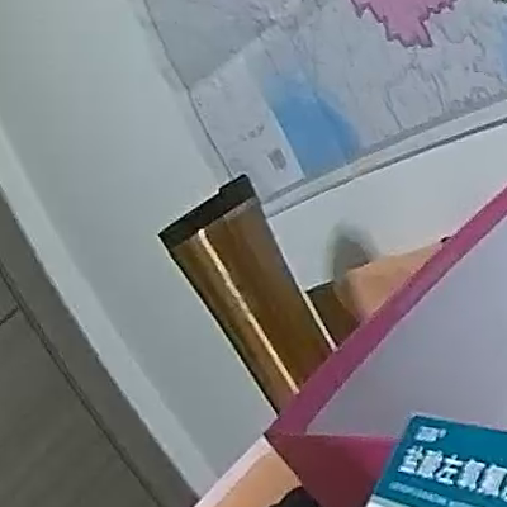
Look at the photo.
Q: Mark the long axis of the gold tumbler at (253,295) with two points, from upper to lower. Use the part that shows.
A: (201,198) and (309,390)
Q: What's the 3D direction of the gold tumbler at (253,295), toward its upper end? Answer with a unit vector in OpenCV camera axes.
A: [-0.49, -0.85, -0.19]
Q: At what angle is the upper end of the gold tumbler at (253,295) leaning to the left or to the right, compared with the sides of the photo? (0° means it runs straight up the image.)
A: 29° to the left
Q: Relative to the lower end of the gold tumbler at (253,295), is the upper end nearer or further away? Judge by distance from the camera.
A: nearer
